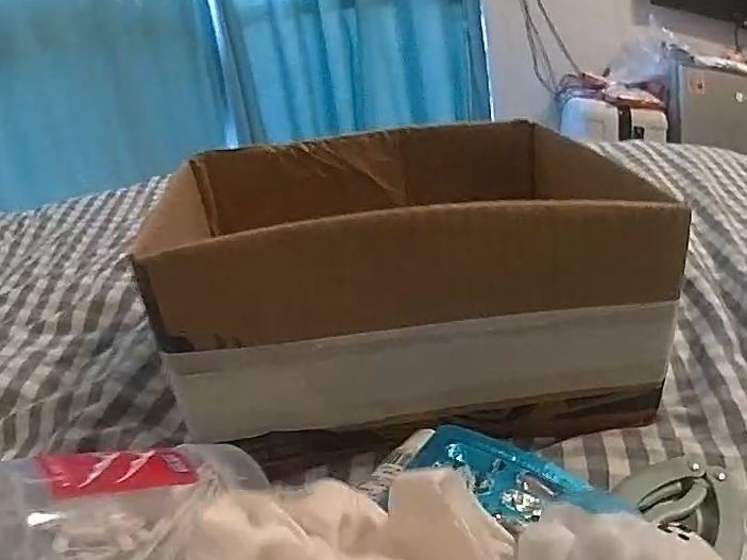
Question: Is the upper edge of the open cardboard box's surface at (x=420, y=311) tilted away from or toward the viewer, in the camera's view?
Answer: toward

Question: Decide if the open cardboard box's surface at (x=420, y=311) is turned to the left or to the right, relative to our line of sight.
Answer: right

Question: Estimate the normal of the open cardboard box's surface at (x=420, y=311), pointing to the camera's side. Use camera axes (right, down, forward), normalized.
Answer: (0.17, 0.34, -0.92)

